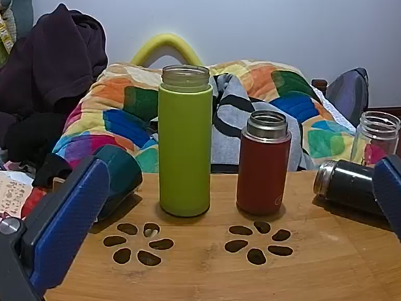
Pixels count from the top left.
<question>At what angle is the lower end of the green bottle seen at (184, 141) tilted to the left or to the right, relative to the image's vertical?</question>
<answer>1° left.</answer>
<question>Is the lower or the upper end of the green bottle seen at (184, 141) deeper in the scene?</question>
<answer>Lower.</answer>
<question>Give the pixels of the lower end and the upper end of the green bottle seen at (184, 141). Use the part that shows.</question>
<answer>(184, 216) and (186, 65)</answer>
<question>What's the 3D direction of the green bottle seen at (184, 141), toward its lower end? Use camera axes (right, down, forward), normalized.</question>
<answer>(-0.03, 0.90, 0.43)</answer>
